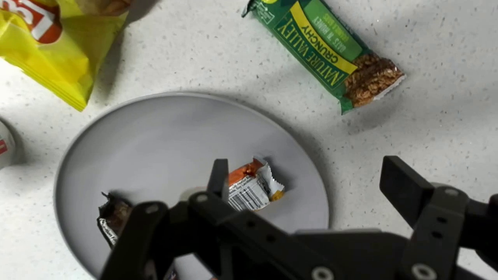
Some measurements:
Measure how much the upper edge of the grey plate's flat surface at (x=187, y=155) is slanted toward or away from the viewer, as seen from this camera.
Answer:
28 degrees toward the viewer
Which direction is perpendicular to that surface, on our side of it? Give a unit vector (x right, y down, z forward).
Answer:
x=-0.03, y=0.41, z=-0.91
